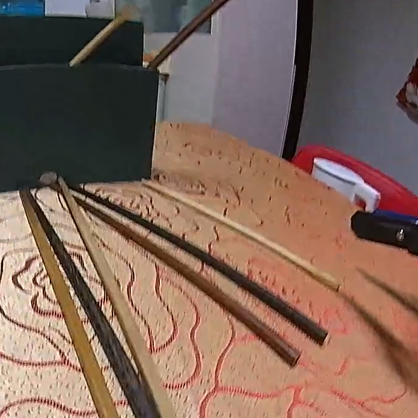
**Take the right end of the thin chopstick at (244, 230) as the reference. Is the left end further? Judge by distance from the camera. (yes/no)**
yes

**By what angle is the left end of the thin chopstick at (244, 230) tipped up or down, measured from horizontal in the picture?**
up by 28°

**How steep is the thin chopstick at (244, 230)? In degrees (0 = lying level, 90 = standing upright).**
1°

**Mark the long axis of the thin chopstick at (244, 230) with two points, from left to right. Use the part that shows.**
(142, 182) and (339, 288)

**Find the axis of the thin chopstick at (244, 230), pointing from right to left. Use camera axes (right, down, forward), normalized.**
x=-0.82, y=-0.37, z=0.43

